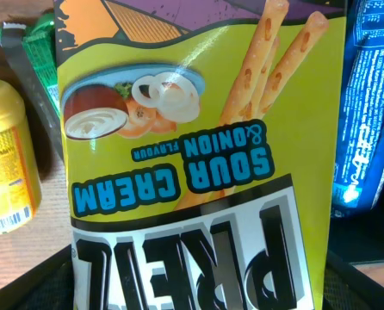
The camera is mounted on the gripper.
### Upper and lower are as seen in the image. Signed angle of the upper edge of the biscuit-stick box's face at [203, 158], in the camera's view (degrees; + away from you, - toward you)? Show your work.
Normal (right, down, forward): (-0.06, 0.04, -1.00)
Result: -3

